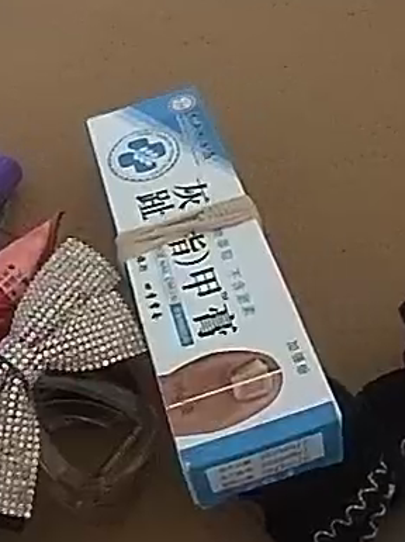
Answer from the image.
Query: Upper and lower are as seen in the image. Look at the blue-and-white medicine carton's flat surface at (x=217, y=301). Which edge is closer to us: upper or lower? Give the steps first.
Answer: Normal (right, down, forward): x=-0.17, y=-0.63, z=-0.76
Result: the lower edge
